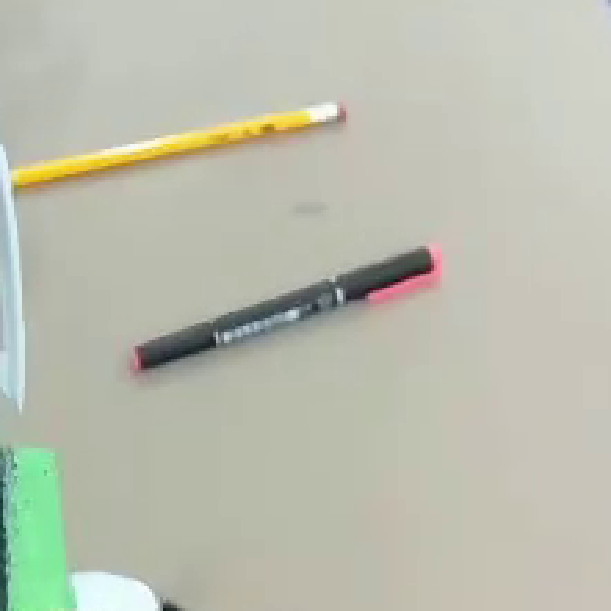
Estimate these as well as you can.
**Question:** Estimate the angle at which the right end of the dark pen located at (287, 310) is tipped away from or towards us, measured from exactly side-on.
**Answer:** Away by 15°.

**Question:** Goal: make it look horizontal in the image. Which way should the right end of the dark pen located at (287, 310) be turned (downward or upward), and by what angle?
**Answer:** Turn it down by 18°.

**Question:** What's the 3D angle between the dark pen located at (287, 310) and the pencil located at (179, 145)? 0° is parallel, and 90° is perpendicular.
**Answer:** 6°.

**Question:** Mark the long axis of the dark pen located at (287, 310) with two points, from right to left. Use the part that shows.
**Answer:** (443, 259) and (132, 359)

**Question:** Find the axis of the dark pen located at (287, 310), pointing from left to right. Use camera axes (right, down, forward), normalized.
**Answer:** [0.92, -0.29, 0.27]

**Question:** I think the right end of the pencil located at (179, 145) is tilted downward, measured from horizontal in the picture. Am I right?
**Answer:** Nope.

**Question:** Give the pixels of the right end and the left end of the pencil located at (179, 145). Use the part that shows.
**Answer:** (344, 112) and (13, 180)

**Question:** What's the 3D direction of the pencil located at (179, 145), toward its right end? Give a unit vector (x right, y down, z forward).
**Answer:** [0.95, -0.20, 0.22]

